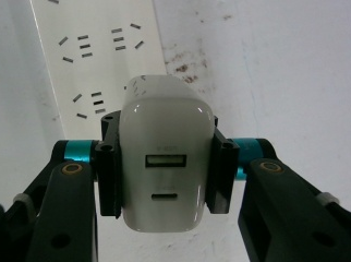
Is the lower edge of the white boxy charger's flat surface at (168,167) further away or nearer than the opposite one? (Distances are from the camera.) further away
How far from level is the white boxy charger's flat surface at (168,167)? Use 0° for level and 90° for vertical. 12°
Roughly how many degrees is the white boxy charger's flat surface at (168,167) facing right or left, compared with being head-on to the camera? 10° right
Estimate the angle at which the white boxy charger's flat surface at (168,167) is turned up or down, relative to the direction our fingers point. 0°
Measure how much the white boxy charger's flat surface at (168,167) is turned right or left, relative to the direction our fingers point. 1° right
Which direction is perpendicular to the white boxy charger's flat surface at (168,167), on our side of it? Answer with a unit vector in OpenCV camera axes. x=0.18, y=0.31, z=-0.93
